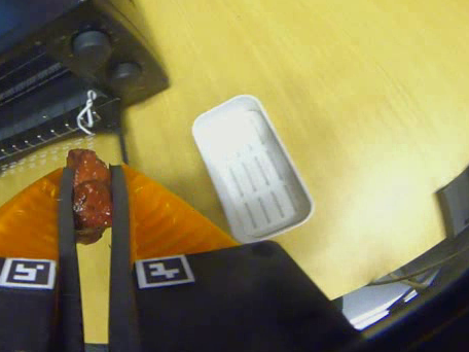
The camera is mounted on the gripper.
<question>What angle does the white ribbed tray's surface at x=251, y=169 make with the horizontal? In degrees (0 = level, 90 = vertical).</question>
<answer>7 degrees</answer>
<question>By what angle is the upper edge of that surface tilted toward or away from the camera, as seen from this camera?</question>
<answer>7 degrees away from the camera</answer>
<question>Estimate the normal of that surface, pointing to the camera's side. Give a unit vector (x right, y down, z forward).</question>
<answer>x=-0.12, y=-0.11, z=-0.99</answer>
